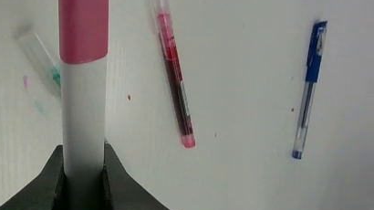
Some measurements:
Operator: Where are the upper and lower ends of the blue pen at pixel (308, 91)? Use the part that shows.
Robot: (321, 21) and (296, 158)
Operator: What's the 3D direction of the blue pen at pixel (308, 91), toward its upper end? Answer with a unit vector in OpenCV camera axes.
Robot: (0.11, -0.98, -0.16)
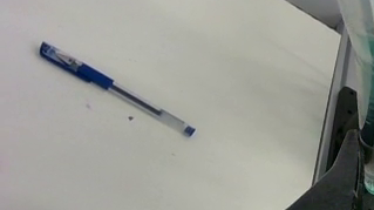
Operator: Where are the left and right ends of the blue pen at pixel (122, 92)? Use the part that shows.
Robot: (39, 46) and (194, 133)
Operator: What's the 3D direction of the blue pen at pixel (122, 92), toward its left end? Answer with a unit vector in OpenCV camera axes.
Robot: (-0.85, -0.53, -0.04)
